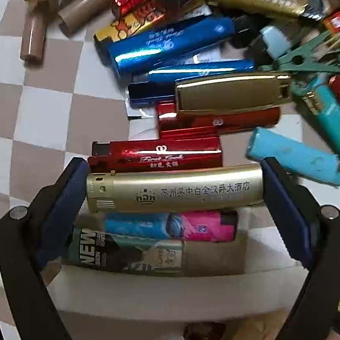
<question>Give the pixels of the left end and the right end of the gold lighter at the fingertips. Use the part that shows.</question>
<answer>column 86, row 195 and column 262, row 181</answer>
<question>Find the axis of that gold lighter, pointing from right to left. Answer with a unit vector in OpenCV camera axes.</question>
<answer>x=-0.99, y=0.08, z=0.08</answer>
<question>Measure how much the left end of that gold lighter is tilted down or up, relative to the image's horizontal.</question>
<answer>4 degrees down</answer>
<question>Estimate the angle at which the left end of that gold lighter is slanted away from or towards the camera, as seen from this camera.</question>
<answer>4 degrees away from the camera</answer>
